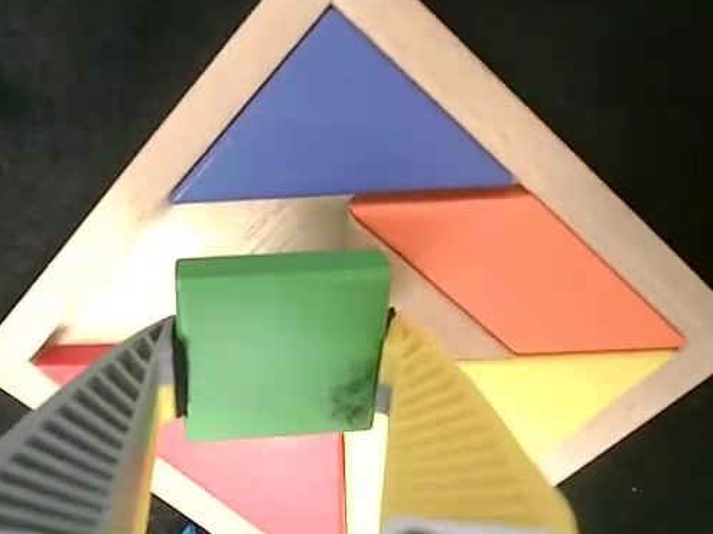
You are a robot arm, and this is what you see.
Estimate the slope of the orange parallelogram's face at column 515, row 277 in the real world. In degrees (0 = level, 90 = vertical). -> 1 deg
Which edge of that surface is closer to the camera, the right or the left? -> the left edge
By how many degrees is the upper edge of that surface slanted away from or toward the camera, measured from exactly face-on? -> toward the camera by 29 deg
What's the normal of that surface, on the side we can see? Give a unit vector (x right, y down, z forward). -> [0.11, 0.45, -0.88]
